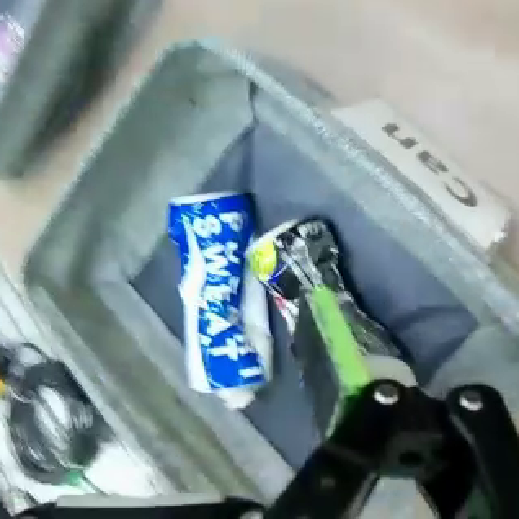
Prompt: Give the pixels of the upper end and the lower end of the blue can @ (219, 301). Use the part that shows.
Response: (203, 193) and (234, 410)

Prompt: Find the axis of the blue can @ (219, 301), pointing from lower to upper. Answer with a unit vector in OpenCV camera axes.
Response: x=-0.16, y=-0.99, z=0.04

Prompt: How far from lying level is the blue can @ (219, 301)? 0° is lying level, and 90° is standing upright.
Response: 3 deg

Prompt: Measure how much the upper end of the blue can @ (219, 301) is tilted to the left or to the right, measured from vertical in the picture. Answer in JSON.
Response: {"direction": "left", "degrees": 8}

